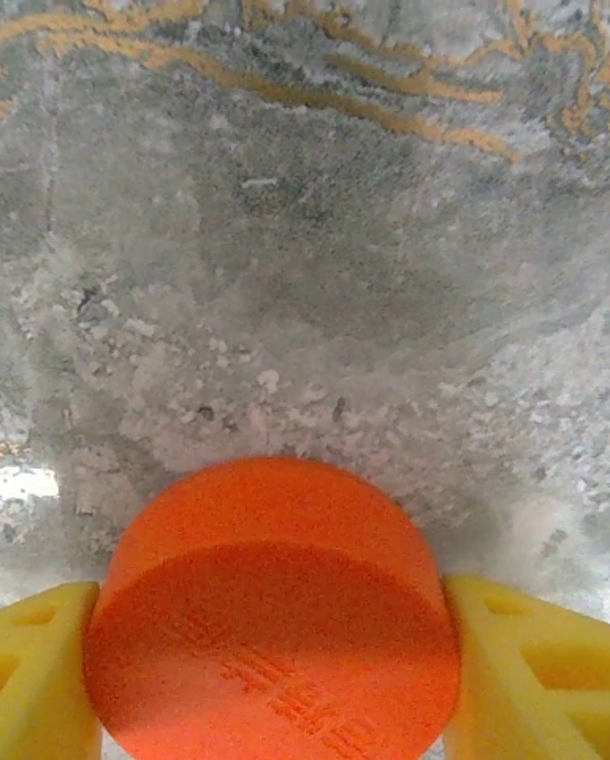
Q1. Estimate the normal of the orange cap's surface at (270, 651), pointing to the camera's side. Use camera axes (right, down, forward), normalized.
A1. (0.03, 0.36, -0.93)

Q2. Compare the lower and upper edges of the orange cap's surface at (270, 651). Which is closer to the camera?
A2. upper

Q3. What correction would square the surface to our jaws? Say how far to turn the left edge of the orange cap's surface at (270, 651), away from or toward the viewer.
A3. turn it 2° toward the viewer

